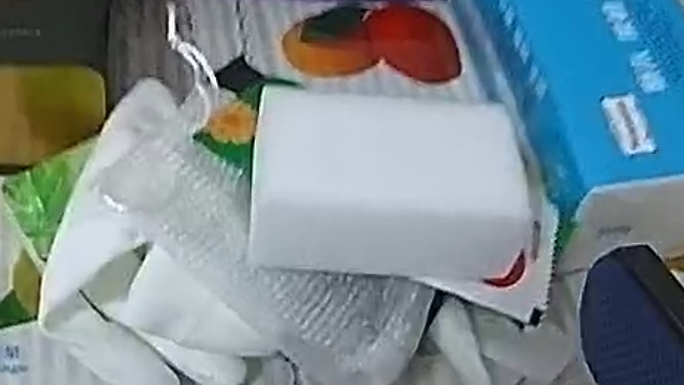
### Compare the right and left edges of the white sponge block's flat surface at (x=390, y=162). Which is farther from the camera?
the right edge

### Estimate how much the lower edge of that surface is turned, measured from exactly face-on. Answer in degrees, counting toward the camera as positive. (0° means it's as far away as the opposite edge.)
35

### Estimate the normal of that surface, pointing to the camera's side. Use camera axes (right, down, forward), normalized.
x=0.15, y=-0.53, z=-0.83

